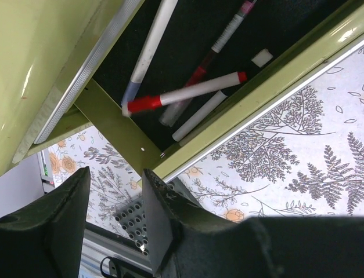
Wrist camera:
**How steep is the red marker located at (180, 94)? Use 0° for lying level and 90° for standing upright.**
14 deg

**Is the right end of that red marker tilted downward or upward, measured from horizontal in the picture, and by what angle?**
Up by 15 deg

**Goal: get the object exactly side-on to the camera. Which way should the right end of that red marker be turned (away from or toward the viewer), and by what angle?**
Turn it away from the viewer by 8 deg

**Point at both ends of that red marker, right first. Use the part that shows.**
(246, 77) and (121, 110)

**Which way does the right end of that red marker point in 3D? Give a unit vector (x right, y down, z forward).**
(0.97, -0.20, -0.16)

